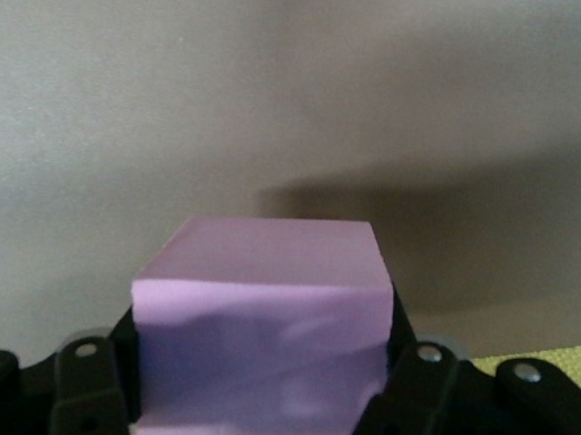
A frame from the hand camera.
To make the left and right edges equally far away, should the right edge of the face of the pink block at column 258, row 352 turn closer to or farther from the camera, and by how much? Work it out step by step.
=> Normal (right, down, forward): x=-0.03, y=0.23, z=-0.97
Result: turn it farther from the camera by 5°
